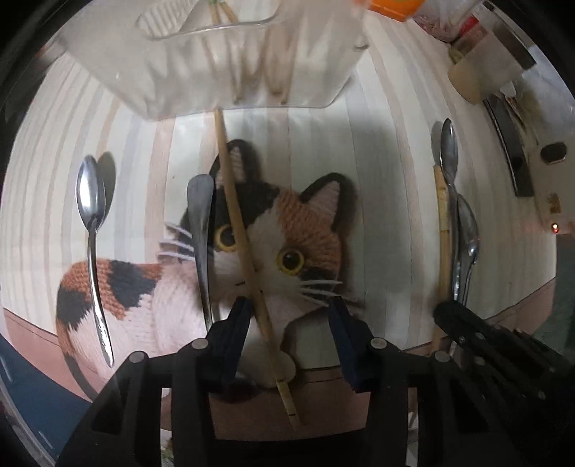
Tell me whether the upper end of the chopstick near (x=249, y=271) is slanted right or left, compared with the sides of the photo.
Left.
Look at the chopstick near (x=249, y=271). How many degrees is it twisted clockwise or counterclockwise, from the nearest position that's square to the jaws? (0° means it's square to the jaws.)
15 degrees counterclockwise.
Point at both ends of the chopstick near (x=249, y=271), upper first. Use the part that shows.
(x=216, y=108) and (x=299, y=428)
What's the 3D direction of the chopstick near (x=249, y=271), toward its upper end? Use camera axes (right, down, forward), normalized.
x=-0.24, y=-0.97, z=0.05
